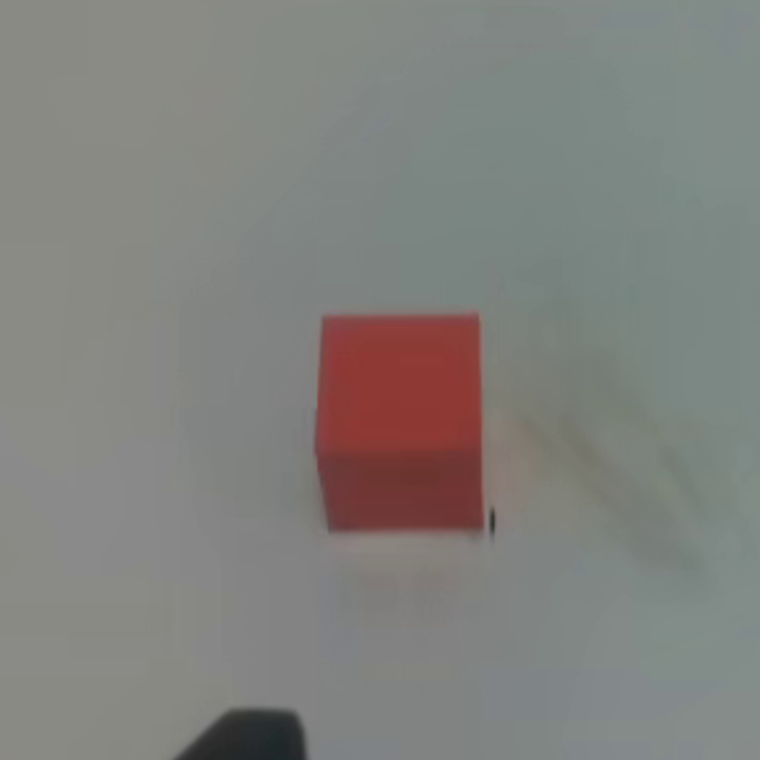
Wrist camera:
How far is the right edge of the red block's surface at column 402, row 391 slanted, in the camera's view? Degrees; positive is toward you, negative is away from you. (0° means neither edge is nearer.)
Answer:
4
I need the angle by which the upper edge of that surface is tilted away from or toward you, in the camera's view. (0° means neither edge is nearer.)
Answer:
36° away from me
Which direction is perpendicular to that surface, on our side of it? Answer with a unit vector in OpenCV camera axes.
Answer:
(-0.07, -0.59, -0.81)
